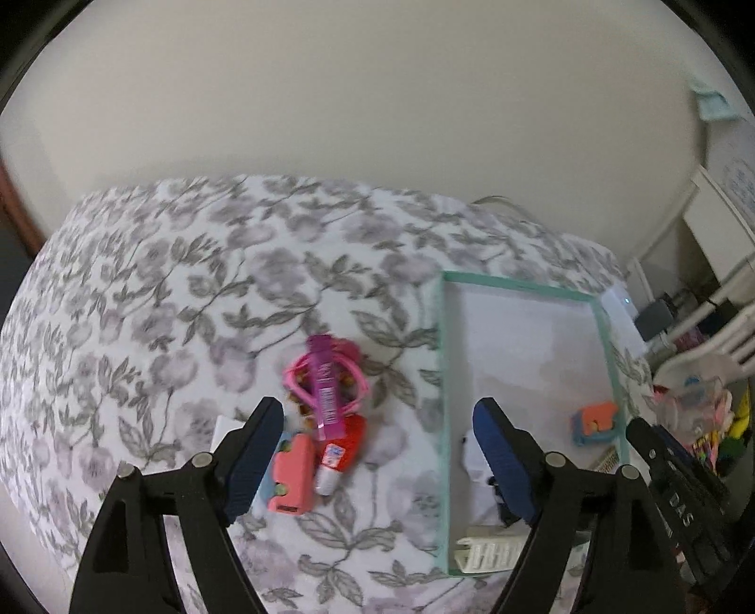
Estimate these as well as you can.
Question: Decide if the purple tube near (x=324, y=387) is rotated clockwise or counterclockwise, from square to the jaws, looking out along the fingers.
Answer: counterclockwise

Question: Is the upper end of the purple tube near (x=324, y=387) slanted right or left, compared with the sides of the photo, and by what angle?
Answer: left by 7 degrees

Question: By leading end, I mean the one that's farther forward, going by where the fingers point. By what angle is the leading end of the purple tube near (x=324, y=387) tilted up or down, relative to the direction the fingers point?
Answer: up by 57 degrees

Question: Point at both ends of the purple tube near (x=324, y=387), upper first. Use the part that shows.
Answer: (x=318, y=334) and (x=332, y=439)

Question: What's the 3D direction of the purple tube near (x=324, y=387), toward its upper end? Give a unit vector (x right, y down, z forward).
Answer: x=-0.16, y=-0.92, z=0.36

